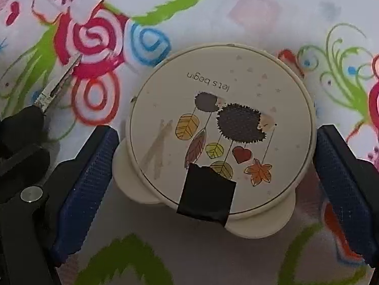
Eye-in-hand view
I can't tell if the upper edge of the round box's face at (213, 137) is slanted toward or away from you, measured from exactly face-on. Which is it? Away from me.
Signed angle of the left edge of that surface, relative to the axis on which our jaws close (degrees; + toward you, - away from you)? -1
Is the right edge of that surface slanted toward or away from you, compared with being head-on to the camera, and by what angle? 2° toward me.
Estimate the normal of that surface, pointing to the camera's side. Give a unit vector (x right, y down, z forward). (-0.09, -0.29, -0.95)
